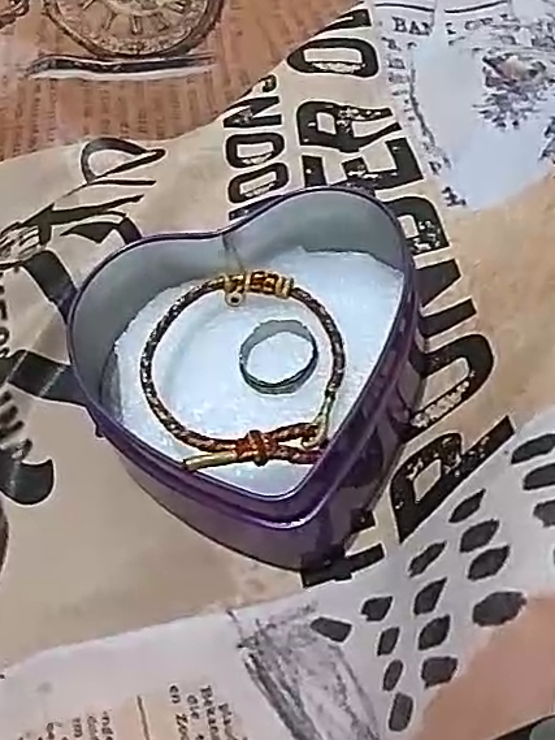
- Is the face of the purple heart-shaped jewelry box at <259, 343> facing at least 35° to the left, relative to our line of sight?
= no
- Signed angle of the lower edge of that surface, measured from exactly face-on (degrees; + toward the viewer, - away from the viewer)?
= 39
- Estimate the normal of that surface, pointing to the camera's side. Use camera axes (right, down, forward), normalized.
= [-0.18, -0.59, -0.78]
